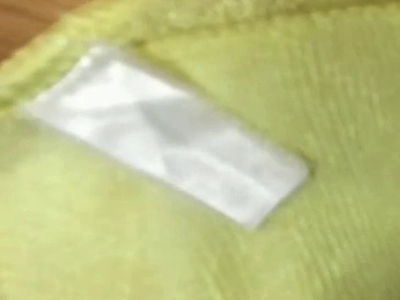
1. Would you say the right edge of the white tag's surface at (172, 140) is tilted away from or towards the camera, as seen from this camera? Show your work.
Normal (right, down, forward): x=-0.36, y=0.29, z=-0.89
Result: Towards
